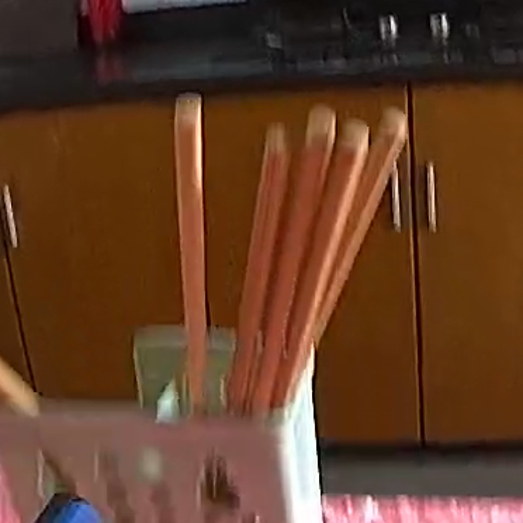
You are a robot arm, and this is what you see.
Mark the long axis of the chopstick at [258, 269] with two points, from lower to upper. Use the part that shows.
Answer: [237, 413] and [282, 126]
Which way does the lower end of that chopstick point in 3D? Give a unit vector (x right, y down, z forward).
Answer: [-0.12, 0.73, 0.68]
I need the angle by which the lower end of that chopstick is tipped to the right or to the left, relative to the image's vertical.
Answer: 9° to the left.
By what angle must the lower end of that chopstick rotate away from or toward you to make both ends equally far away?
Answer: Turn it 45° toward me.
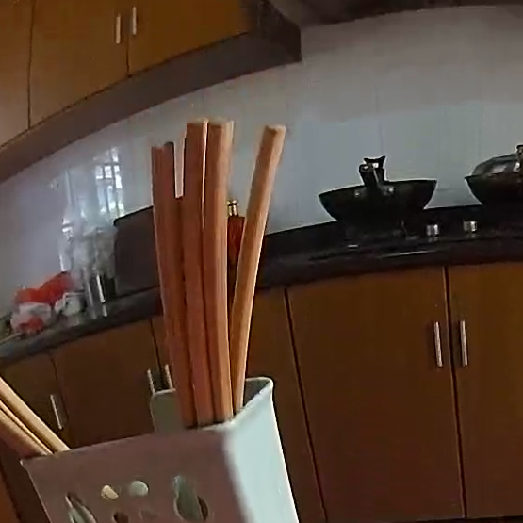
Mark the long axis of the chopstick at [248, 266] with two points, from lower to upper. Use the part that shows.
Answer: [233, 411] and [275, 125]
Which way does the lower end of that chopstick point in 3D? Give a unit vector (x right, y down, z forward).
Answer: [-0.10, 0.89, 0.44]
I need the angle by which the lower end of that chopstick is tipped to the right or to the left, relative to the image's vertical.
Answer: 8° to the left.
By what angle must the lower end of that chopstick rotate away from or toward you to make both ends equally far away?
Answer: Turn it 28° toward me.
